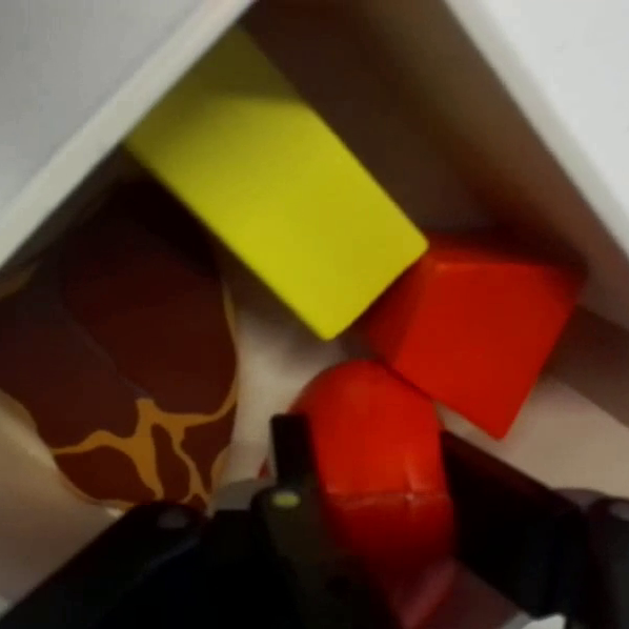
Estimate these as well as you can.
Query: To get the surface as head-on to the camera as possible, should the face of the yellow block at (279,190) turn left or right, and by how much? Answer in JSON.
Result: {"turn": "left", "degrees": 20}
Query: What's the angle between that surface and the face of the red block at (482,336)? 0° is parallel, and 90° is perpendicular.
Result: 16°.
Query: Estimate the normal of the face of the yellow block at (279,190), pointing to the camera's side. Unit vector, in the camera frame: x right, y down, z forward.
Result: [0.39, 0.26, -0.89]
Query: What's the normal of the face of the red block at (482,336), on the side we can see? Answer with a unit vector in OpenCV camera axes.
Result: [0.11, 0.24, -0.96]
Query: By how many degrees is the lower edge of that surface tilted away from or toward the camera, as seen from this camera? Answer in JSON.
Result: {"direction": "away", "degrees": 17}
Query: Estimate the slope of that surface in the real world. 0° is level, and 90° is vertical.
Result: 8°.
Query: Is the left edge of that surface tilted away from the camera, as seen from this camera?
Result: No.
